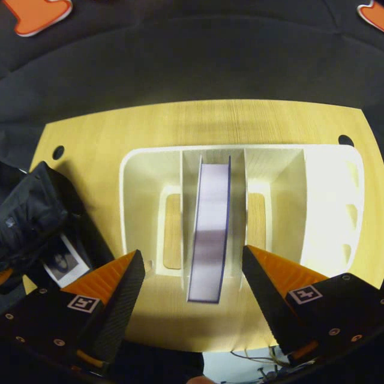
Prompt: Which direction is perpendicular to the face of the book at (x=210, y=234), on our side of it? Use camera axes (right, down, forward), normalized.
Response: [-0.10, -0.22, -0.97]

